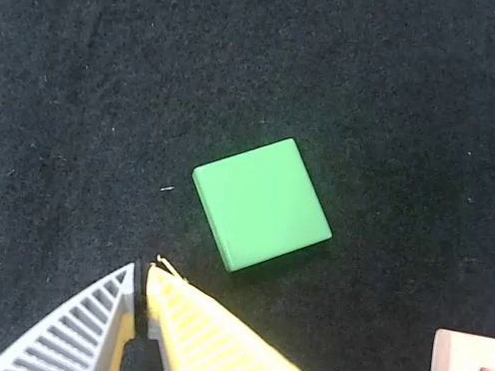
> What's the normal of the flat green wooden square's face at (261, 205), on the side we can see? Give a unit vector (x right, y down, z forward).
(0.21, -0.20, -0.96)
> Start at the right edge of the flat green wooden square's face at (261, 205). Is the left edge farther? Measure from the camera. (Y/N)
N
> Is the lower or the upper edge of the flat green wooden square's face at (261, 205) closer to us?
The lower edge.
